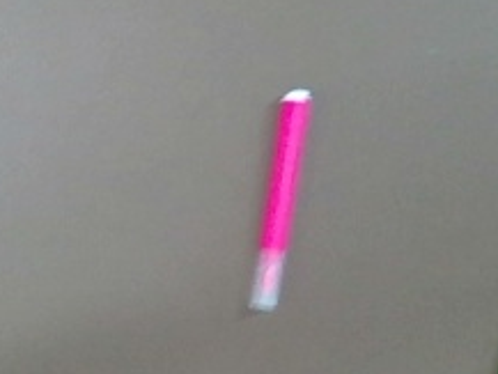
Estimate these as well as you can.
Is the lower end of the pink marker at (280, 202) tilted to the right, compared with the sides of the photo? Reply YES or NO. NO
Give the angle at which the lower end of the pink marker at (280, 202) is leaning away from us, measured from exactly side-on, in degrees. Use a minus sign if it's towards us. -1
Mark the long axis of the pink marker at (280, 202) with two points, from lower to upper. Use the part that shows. (262, 311) and (299, 90)
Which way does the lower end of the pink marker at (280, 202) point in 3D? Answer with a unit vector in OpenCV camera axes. x=-0.14, y=0.99, z=-0.03
